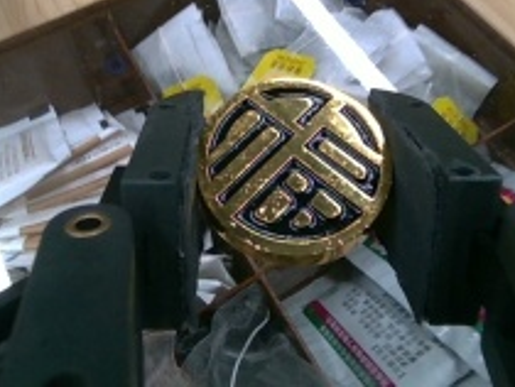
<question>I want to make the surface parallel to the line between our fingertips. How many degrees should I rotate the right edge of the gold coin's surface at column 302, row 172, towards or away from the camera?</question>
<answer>Turn it 5 deg away from the camera</answer>
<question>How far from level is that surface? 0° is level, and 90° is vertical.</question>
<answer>3 deg</answer>
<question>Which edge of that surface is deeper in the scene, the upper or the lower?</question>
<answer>Upper</answer>
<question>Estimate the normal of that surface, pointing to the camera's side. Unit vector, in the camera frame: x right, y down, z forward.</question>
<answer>[-0.05, -0.37, -0.93]</answer>
